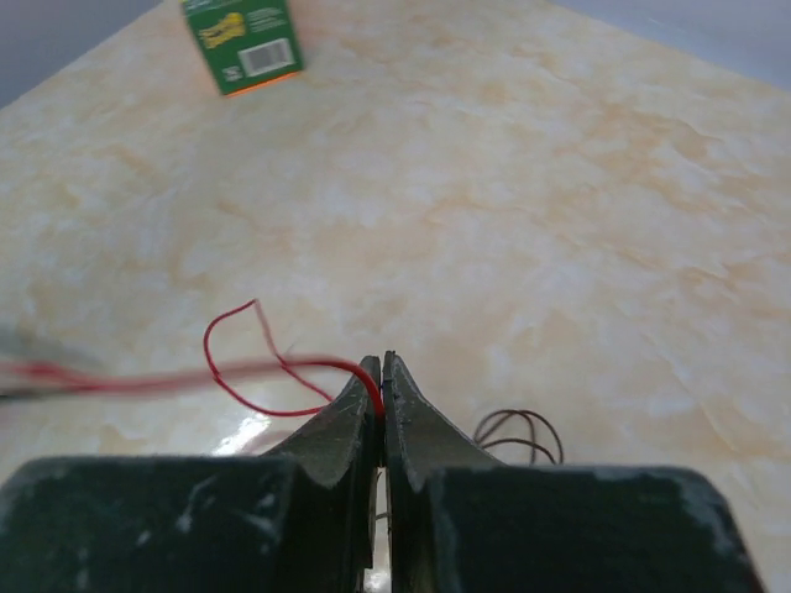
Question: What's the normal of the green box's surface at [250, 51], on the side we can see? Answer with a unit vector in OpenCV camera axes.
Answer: [0.33, 0.82, -0.47]

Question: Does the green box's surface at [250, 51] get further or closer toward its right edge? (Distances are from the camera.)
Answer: Further

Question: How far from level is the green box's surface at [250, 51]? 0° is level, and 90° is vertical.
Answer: 90°

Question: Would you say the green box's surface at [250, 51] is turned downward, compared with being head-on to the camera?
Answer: Yes

